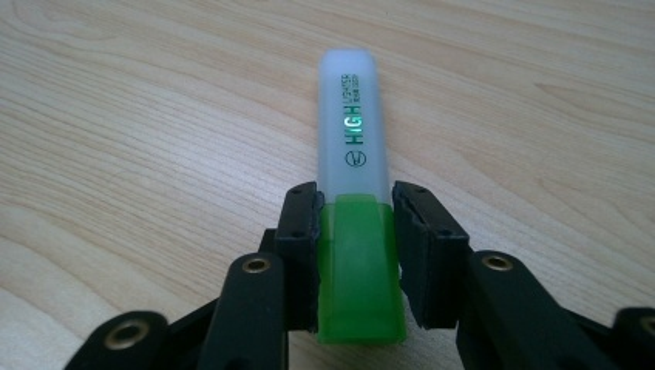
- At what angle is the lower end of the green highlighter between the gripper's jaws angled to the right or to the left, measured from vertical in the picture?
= 3° to the right
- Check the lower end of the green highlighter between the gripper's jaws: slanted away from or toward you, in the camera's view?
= Toward me
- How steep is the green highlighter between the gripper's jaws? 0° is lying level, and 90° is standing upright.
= 2°
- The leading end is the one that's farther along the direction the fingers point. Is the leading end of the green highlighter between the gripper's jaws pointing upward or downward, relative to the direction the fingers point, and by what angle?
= 41° upward
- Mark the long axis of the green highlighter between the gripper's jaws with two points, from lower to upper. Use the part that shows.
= [363, 343] and [348, 48]
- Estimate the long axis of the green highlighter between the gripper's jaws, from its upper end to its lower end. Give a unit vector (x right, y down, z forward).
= (0.00, 0.86, -0.52)
